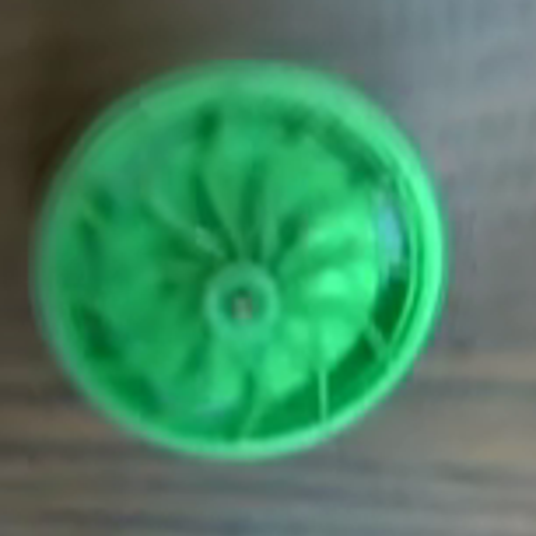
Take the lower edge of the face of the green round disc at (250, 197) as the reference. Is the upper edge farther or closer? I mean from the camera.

Closer

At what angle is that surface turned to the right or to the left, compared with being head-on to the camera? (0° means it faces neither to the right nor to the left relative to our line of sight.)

1° right

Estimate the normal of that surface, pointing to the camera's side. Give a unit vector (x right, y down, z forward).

x=0.04, y=0.25, z=-0.97

